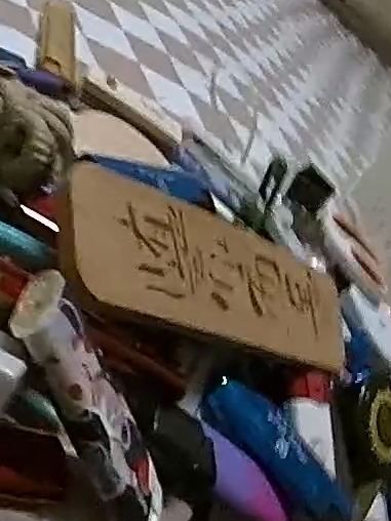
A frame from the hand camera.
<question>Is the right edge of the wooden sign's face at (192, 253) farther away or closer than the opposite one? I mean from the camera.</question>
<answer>farther away</answer>
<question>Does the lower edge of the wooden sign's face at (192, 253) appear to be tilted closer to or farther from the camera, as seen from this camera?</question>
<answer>closer</answer>
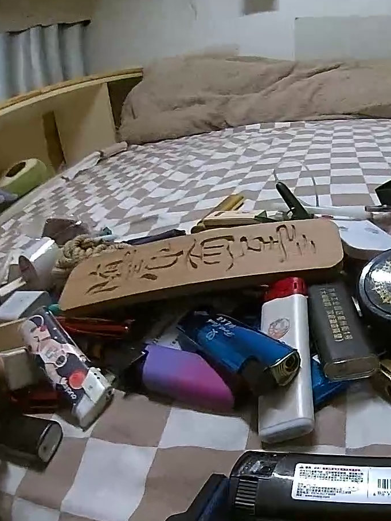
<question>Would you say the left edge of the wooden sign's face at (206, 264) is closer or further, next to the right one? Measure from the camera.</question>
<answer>further</answer>
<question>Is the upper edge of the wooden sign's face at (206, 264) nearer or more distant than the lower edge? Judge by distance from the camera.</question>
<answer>more distant</answer>
